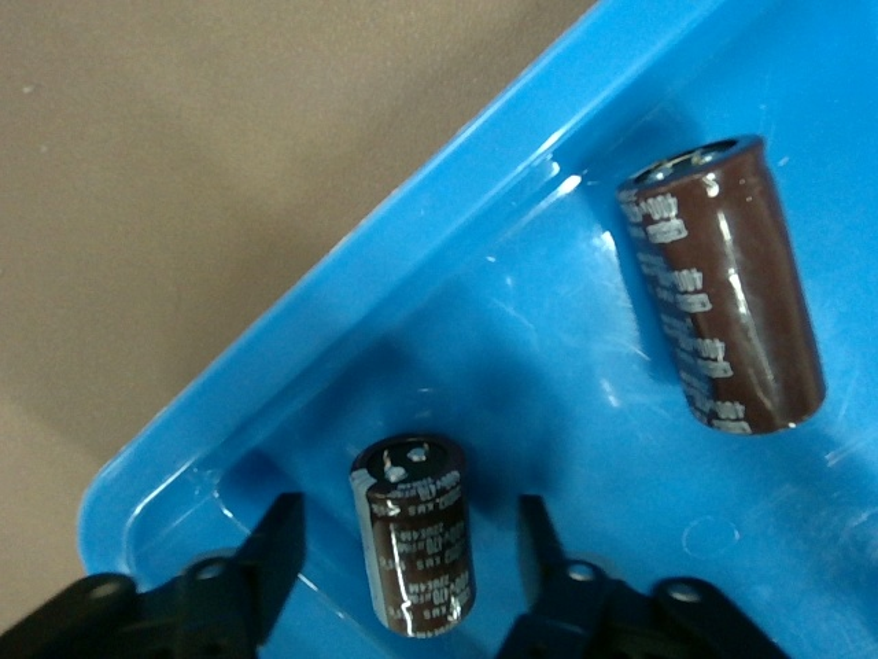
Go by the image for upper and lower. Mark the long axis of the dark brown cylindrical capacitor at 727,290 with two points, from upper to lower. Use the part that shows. 687,151 and 766,432
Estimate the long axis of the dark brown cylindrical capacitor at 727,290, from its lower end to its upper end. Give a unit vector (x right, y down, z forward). x=-0.42, y=-0.86, z=-0.30
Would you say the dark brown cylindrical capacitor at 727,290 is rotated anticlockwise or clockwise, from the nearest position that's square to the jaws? Anticlockwise
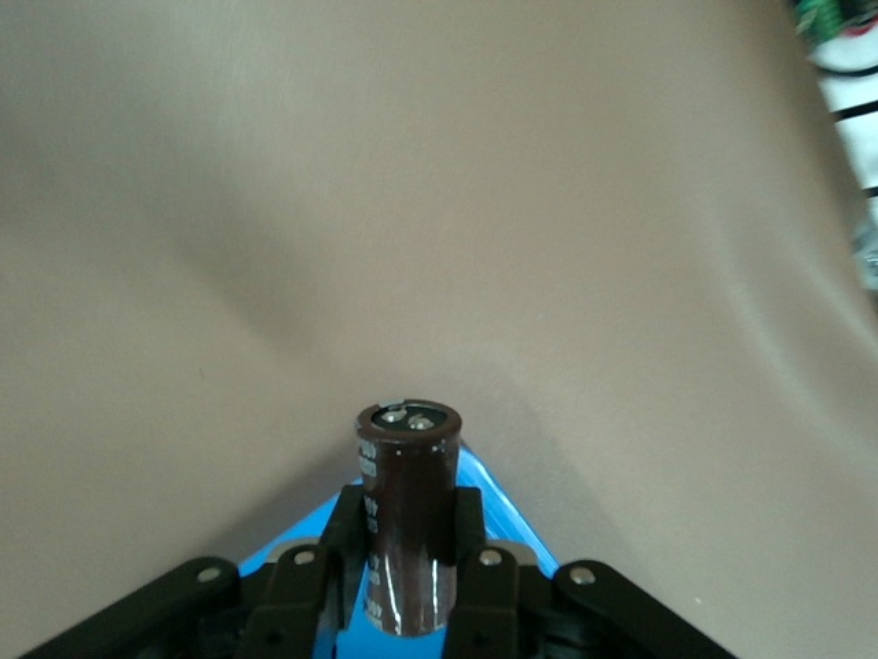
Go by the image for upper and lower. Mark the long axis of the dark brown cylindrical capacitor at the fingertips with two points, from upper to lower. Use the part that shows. 408,400 and 412,636
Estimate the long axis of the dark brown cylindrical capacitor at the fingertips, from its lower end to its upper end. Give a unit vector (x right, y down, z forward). x=0.00, y=-0.98, z=-0.21
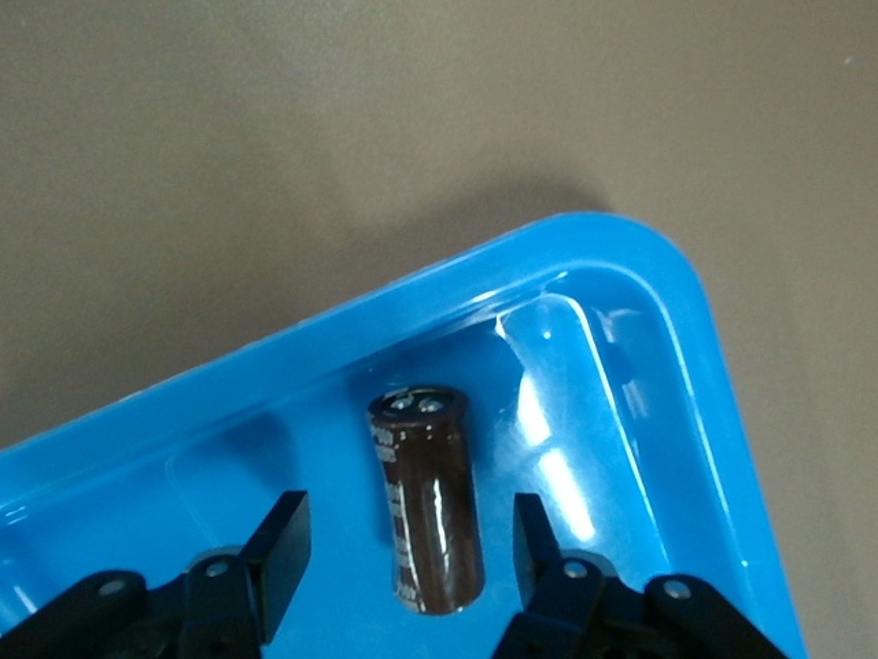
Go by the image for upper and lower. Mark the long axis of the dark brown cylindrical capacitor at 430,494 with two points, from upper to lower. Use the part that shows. 412,387 and 450,612
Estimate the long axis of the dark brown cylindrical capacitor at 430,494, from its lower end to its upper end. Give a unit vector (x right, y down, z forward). x=-0.14, y=-0.96, z=-0.25
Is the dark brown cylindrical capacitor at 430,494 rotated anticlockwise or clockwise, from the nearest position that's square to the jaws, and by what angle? 7° anticlockwise
